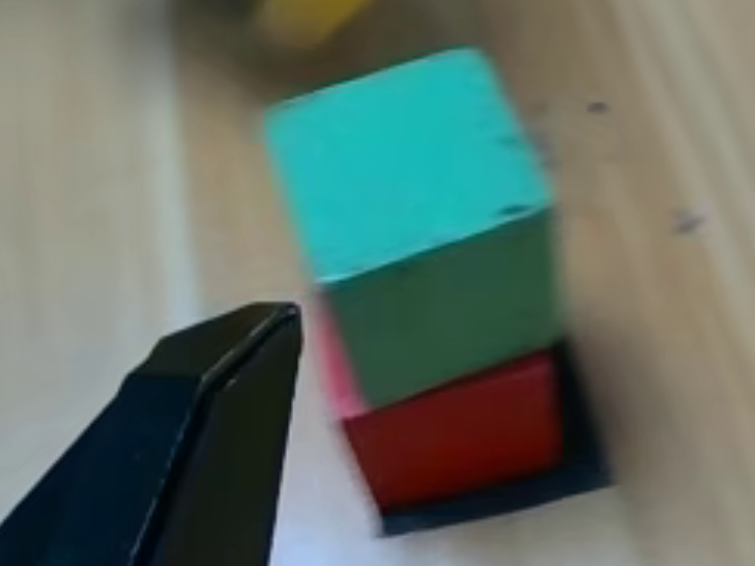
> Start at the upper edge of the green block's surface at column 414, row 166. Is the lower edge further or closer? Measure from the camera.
Closer.
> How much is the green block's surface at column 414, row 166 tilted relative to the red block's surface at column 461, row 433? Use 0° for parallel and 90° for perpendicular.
89°.
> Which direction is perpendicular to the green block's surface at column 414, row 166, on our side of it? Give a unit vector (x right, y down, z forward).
[-0.19, -0.59, -0.78]
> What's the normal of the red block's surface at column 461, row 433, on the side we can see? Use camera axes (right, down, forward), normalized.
[0.17, 0.76, -0.63]
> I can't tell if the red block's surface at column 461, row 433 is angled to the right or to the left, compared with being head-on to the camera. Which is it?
Right.
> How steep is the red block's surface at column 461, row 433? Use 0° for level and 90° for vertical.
88°.
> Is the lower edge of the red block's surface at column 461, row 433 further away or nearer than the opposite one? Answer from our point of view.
Further away.
